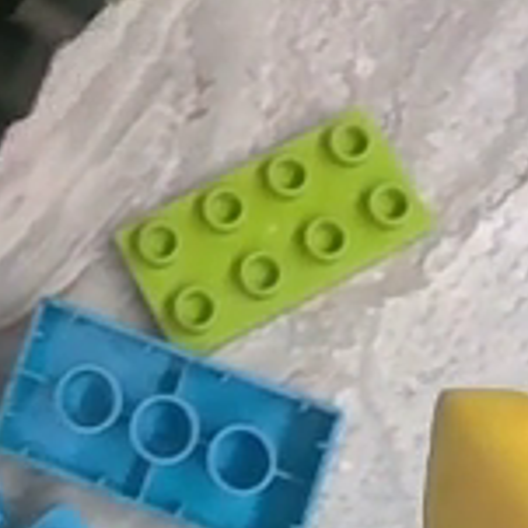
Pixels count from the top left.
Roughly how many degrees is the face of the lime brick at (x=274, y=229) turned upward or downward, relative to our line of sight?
15 degrees upward
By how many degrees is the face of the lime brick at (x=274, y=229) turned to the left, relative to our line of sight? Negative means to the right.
-5
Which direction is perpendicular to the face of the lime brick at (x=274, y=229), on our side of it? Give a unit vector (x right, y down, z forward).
x=0.08, y=-0.24, z=-0.97
